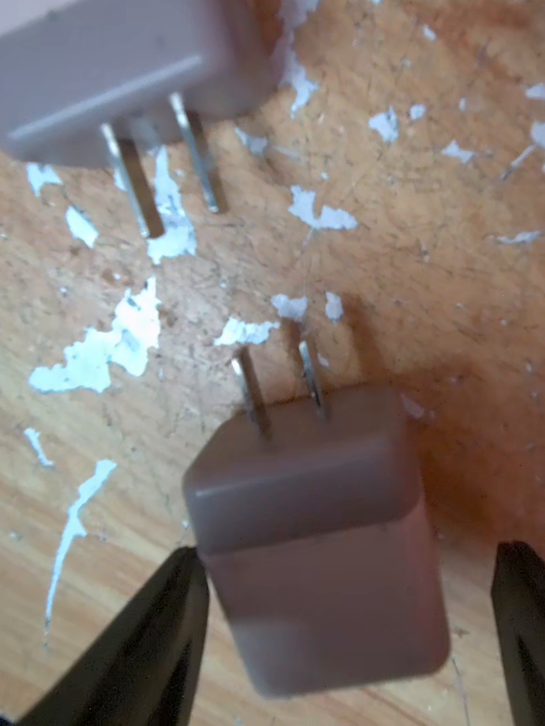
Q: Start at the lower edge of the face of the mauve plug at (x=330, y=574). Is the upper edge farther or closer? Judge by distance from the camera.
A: closer
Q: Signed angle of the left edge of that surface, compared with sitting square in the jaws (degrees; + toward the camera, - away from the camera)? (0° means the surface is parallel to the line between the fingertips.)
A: -3
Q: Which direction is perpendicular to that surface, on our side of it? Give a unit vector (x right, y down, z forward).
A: [-0.22, 0.33, -0.92]
